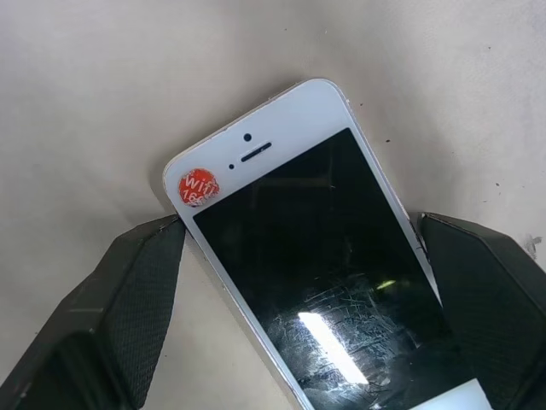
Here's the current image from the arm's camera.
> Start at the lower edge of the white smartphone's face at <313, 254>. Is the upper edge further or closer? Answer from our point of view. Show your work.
Normal (right, down, forward): [-0.01, 0.13, -0.99]
Result: Closer.
